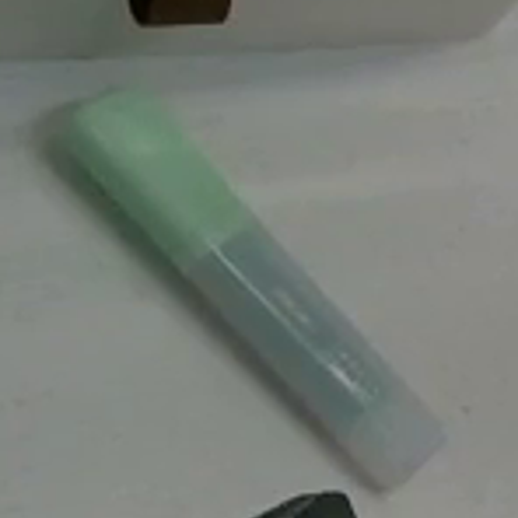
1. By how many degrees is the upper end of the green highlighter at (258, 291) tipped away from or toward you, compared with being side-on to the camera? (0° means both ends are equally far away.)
2° away
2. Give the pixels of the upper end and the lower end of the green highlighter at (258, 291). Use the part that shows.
(83, 101) and (419, 465)
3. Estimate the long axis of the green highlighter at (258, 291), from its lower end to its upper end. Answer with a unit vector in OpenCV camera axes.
[-0.65, -0.75, 0.05]
